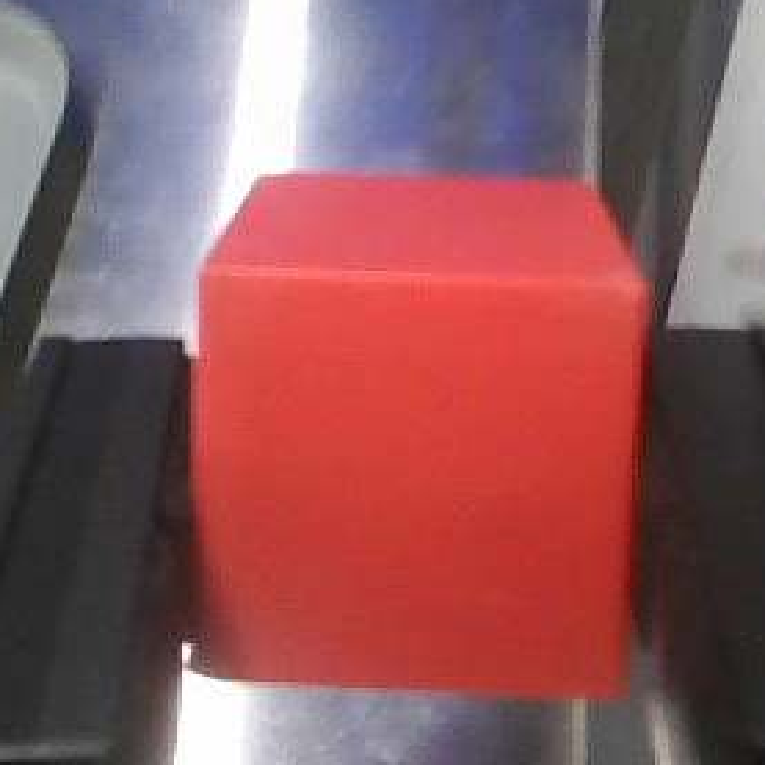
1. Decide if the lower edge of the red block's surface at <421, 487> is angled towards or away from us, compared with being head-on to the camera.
away
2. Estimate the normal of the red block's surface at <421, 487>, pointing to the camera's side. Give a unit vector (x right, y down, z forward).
[-0.01, 0.41, -0.91]
